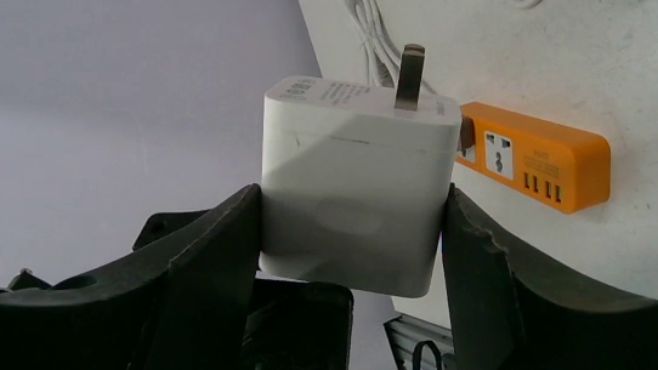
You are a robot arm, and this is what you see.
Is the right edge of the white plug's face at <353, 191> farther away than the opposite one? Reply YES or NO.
NO
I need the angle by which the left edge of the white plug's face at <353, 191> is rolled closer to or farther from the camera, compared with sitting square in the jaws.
Farther from the camera by 7 deg.
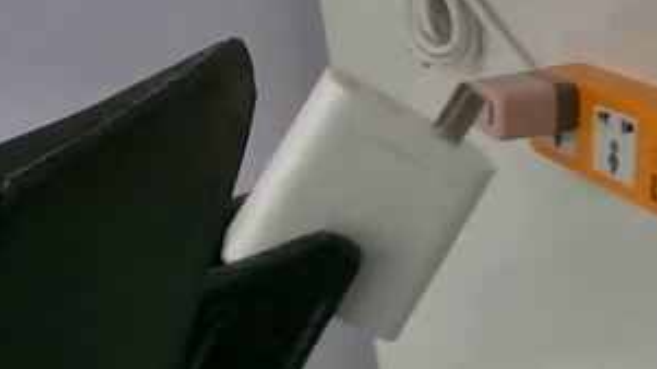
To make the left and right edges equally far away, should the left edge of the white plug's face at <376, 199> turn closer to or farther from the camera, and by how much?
Turn it farther from the camera by 3 deg.
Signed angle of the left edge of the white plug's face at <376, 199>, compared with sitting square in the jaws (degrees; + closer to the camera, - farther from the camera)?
12
